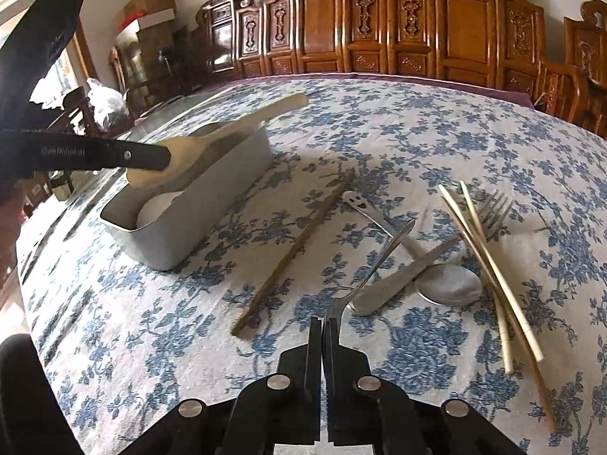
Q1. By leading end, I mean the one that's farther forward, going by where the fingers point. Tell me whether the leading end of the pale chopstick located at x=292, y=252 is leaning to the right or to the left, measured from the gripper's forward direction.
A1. to the right

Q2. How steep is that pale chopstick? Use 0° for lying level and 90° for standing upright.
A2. 0 degrees

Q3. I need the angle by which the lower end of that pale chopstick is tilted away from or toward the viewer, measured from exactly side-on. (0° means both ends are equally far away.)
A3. toward the viewer by 34 degrees

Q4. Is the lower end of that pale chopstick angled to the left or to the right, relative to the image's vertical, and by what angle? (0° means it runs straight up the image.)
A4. to the left by 37 degrees

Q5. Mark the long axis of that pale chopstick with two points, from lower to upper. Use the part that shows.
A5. x=232, y=335 and x=354, y=171

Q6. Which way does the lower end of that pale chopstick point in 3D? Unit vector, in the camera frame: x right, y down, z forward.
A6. (-0.50, 0.64, -0.58)

